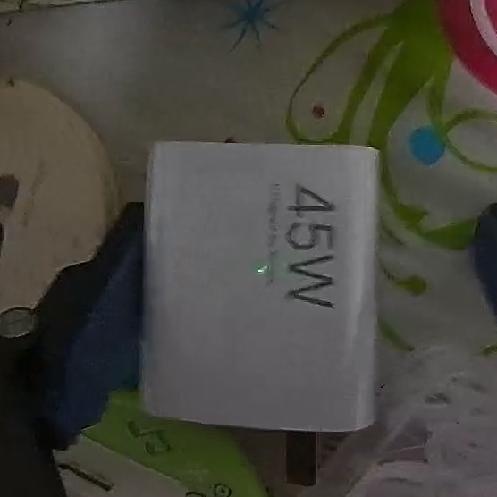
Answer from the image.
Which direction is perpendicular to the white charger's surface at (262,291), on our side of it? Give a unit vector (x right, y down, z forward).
(-0.16, 0.01, -0.99)
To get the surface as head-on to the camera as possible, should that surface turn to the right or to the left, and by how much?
Turn it right by 8°.
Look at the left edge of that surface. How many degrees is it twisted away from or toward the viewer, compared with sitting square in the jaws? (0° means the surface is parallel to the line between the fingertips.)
Away by 2°.
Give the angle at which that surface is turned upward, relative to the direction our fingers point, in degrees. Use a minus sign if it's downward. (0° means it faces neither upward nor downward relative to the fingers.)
33
